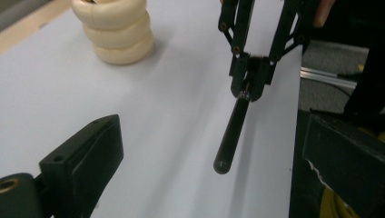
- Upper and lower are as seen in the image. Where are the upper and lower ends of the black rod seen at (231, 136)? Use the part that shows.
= (243, 99) and (219, 173)
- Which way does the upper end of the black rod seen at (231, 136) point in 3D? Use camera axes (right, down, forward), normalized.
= x=0.36, y=-0.61, z=0.70
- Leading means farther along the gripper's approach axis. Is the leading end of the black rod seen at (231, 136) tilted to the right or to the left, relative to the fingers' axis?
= to the right
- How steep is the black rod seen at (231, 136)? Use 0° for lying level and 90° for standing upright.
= 12 degrees
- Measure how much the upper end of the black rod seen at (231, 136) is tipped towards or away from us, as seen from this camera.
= away from us by 44 degrees
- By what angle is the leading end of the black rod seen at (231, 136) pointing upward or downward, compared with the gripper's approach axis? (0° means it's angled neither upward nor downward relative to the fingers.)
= upward by 24 degrees
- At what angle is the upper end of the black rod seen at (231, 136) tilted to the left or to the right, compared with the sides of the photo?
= to the right by 18 degrees
